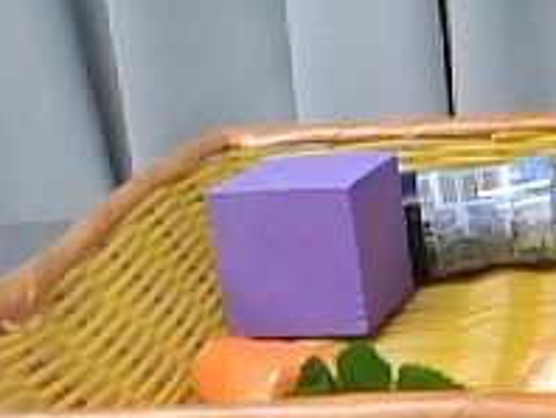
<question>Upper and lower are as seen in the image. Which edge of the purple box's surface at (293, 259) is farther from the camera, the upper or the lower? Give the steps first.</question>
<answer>Normal (right, down, forward): x=-0.35, y=0.29, z=-0.89
Result: Lower.</answer>
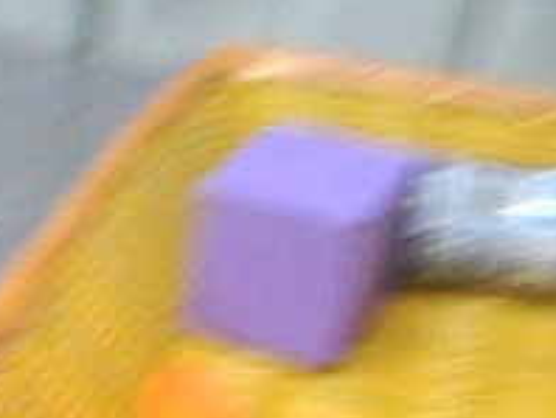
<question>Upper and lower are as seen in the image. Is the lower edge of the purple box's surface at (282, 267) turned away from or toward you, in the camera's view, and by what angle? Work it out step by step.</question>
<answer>Normal (right, down, forward): x=-0.35, y=0.38, z=-0.86
Result: 26° away.</answer>
